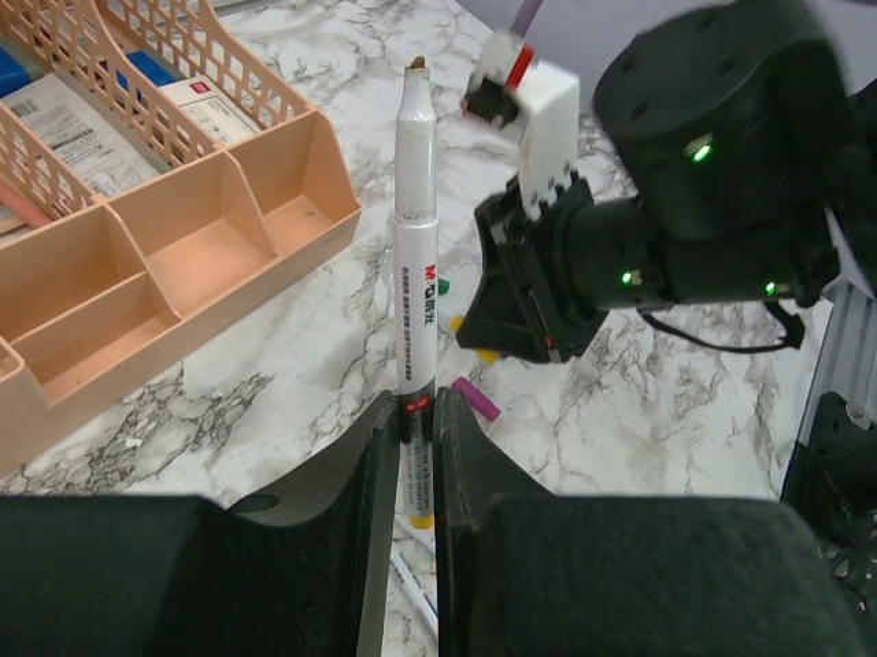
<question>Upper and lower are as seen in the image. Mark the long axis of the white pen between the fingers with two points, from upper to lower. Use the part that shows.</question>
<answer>column 413, row 56 and column 420, row 529</answer>
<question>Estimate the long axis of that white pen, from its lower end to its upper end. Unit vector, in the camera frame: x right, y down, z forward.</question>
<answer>x=0.01, y=-0.88, z=-0.47</answer>
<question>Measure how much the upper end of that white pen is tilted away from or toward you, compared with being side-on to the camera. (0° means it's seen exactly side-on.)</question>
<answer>toward me by 30°</answer>
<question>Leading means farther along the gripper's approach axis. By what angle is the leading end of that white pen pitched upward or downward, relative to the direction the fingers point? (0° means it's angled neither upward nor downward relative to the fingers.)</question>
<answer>upward by 69°</answer>
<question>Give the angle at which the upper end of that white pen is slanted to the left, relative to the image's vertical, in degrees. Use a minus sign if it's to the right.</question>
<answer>1</answer>
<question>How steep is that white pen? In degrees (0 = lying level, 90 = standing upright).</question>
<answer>55°</answer>
